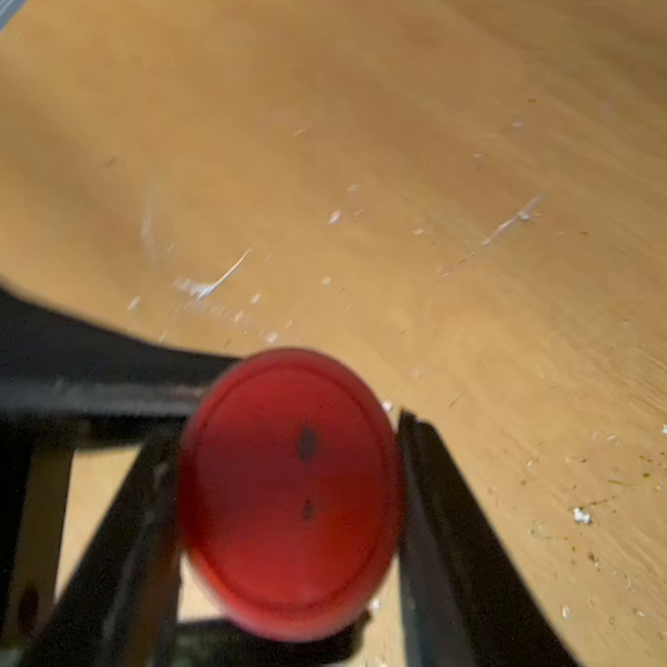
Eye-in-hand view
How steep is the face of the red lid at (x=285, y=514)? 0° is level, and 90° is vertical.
15 degrees
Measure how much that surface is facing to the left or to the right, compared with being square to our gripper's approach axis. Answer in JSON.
{"direction": "left", "degrees": 7}
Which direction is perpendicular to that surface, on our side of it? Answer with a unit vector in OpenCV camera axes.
[0.02, 0.01, -1.00]
